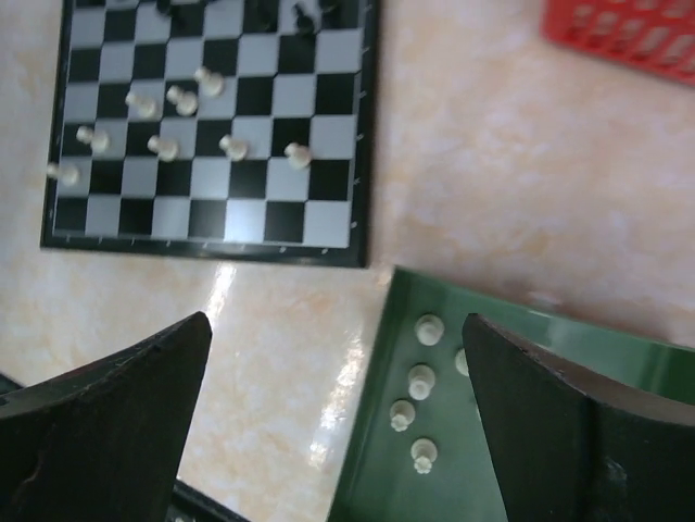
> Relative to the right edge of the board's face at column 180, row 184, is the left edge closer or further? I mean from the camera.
Further.
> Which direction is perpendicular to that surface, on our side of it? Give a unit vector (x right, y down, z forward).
(-0.20, -0.07, -0.98)
